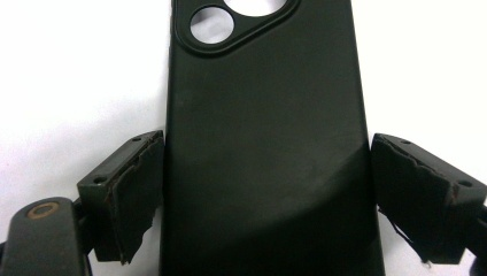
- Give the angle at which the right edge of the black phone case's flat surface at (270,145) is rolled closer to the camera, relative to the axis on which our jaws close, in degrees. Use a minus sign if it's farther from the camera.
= 1
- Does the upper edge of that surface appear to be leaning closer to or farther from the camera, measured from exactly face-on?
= farther from the camera
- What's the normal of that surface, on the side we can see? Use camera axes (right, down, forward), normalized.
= (-0.01, -0.17, -0.99)
